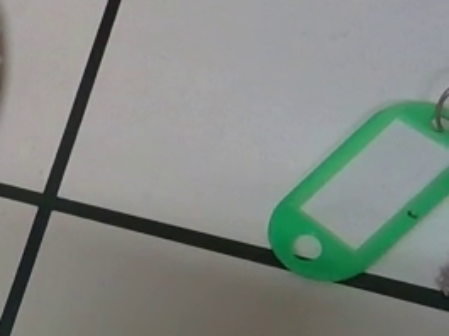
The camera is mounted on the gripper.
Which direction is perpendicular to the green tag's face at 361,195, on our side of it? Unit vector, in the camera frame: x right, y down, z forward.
[-0.08, -0.37, -0.92]
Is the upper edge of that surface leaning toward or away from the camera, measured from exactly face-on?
away
